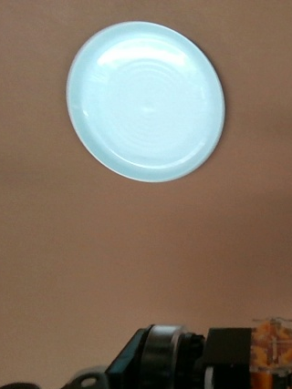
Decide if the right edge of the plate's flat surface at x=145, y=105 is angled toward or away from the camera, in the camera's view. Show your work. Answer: Normal (right, down, forward): x=-0.21, y=0.30, z=-0.93
Result: toward the camera
